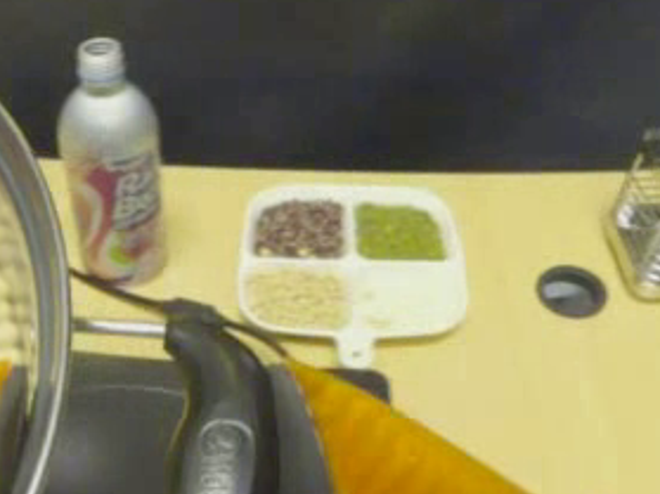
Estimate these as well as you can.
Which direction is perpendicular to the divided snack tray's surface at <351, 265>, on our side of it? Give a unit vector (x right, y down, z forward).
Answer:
(0.04, -0.70, -0.71)
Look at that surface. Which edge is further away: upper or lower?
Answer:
the upper edge
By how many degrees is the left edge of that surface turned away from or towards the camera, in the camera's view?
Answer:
towards the camera by 5 degrees
